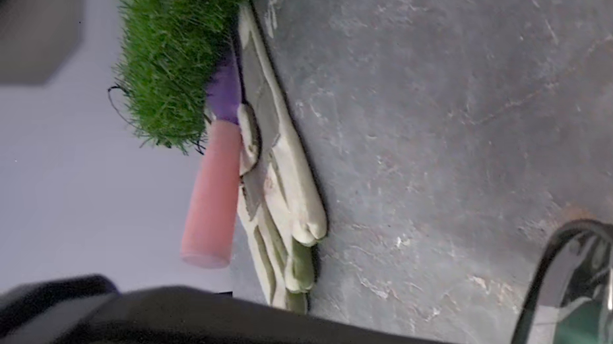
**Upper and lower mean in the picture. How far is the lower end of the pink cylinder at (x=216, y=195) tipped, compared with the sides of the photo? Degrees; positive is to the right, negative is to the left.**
-9

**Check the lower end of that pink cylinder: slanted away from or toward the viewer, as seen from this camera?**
Toward the viewer

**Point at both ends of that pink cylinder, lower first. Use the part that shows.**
(x=204, y=267) and (x=228, y=121)

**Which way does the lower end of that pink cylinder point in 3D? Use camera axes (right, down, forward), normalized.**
(-0.13, 0.83, -0.54)

